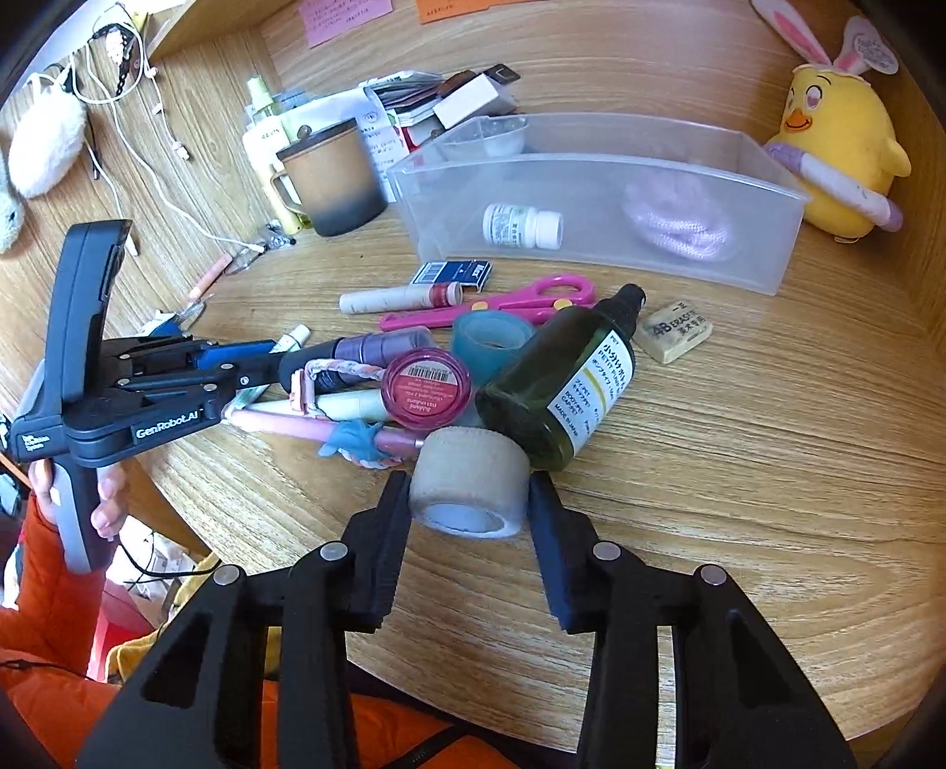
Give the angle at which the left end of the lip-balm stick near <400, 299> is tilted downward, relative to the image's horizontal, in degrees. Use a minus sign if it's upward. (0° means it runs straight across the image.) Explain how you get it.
Ends: left <339, 305>; right <462, 294>
Result: 5
